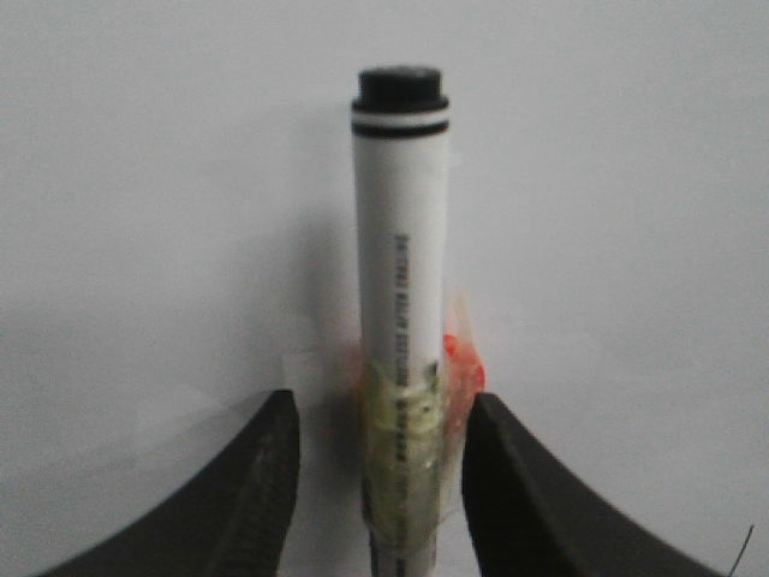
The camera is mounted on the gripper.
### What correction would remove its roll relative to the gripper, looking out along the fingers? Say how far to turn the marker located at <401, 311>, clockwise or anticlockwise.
turn it clockwise by 3 degrees

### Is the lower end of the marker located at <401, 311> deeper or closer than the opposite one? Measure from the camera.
deeper

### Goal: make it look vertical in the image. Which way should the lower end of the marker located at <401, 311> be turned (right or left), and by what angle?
0 degrees

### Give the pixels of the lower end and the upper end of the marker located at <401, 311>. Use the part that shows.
<401, 576> and <401, 66>

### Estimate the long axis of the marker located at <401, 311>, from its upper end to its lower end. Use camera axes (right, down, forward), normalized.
[0.01, 0.91, 0.41]

